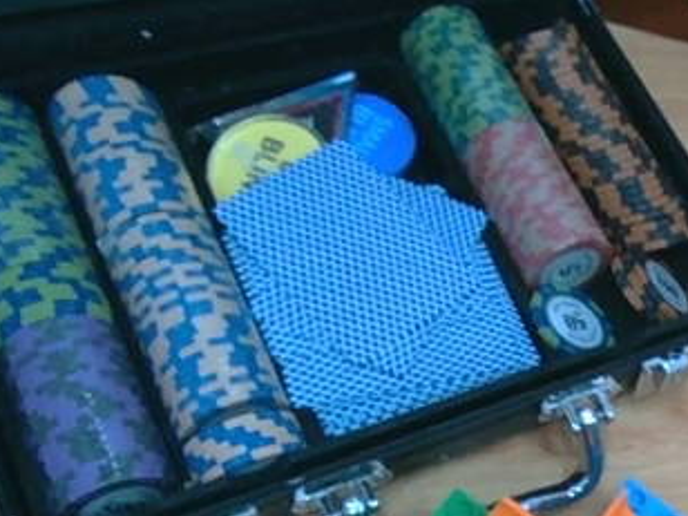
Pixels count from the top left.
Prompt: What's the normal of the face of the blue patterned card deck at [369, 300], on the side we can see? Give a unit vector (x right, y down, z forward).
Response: [-0.01, -0.54, -0.84]

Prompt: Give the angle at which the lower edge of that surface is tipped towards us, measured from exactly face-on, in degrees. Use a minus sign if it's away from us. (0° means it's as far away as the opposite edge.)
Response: 30

